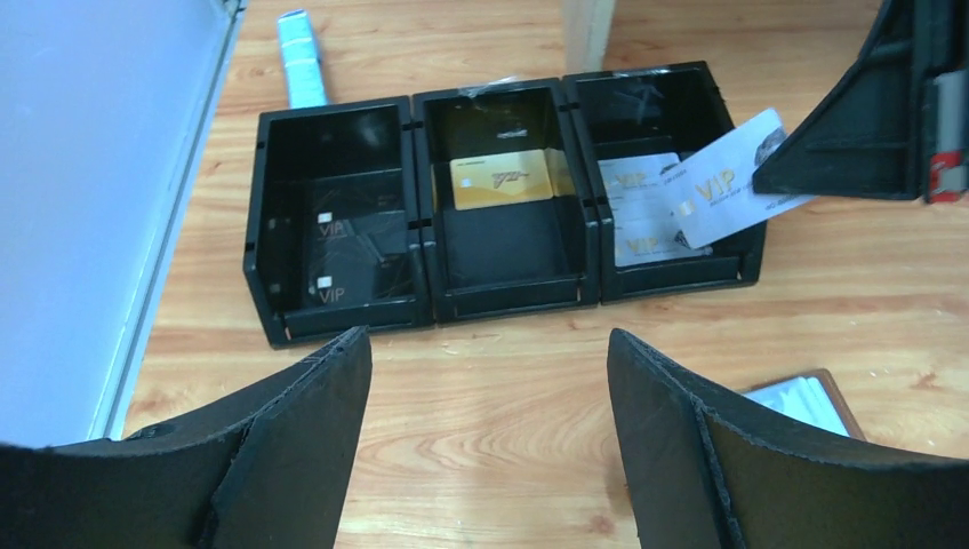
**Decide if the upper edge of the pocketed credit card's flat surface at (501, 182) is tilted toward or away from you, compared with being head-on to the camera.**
away from me

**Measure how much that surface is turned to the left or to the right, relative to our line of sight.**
to the left by 2 degrees

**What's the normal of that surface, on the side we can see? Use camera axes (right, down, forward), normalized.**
x=-0.05, y=-0.36, z=-0.93

